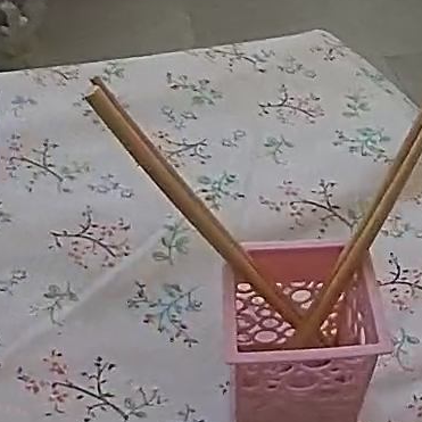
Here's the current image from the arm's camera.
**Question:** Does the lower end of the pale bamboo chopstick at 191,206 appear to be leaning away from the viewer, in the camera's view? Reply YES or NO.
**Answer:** YES

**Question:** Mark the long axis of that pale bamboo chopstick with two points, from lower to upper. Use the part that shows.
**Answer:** 300,323 and 88,83

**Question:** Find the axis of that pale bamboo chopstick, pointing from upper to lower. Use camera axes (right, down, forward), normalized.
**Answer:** x=0.54, y=0.64, z=0.54

